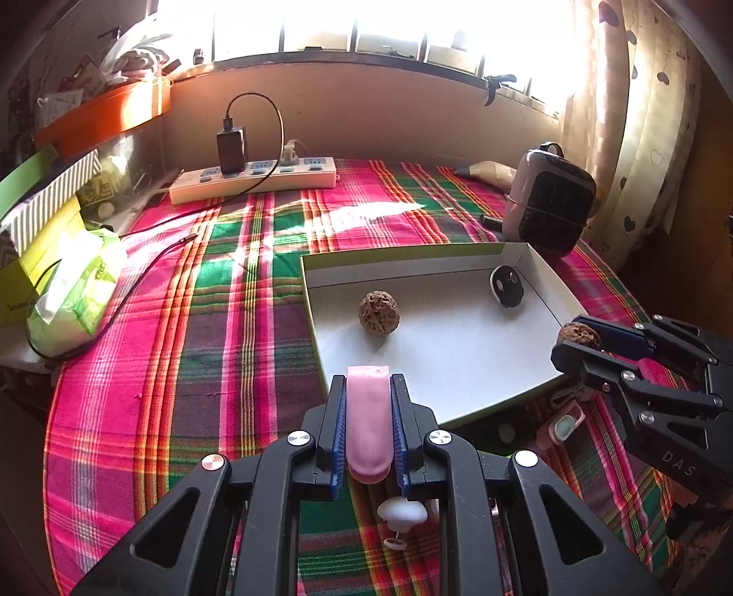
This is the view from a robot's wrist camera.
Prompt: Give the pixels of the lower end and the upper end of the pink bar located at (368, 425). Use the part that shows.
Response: (367, 483) and (368, 366)

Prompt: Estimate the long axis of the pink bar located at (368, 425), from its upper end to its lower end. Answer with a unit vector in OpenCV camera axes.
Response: [-0.01, 0.79, -0.61]

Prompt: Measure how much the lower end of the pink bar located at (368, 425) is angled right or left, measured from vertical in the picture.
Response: 0°

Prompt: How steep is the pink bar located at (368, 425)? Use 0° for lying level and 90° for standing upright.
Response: 7°

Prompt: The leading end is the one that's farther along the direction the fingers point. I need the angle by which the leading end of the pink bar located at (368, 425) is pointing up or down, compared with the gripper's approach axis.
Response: up by 40°

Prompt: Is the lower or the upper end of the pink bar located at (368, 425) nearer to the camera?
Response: the lower end

